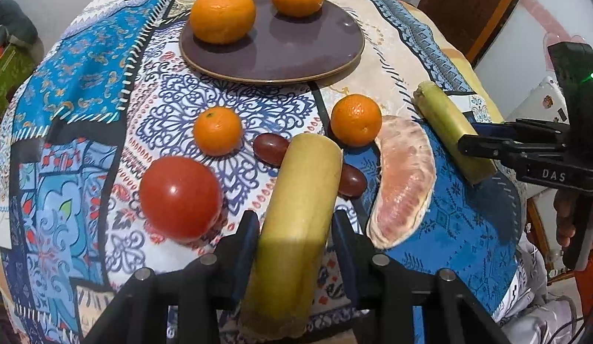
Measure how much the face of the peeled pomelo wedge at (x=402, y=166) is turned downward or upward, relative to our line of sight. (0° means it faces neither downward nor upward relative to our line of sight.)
32 deg up.

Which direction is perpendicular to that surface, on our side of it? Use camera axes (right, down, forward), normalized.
x=-0.21, y=-0.50, z=-0.84

